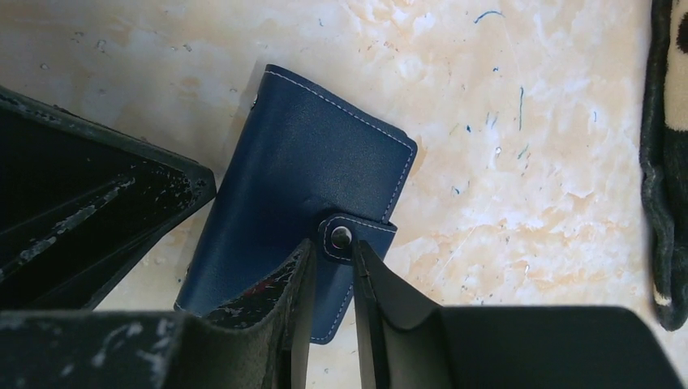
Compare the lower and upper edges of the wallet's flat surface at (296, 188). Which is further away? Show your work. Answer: Normal (right, down, forward): [0.33, 0.17, -0.93]
Result: Lower.
